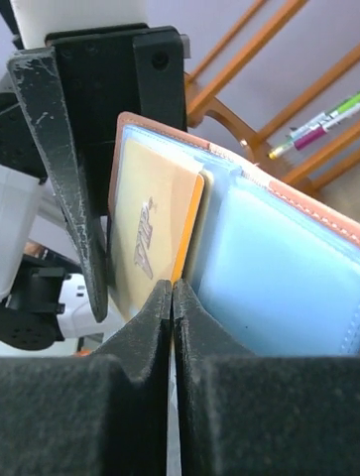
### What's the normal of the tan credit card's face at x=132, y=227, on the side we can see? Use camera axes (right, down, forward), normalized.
x=-0.85, y=0.09, z=-0.52

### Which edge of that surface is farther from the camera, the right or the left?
left

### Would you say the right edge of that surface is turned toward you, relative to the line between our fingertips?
yes

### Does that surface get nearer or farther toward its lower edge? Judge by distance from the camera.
farther

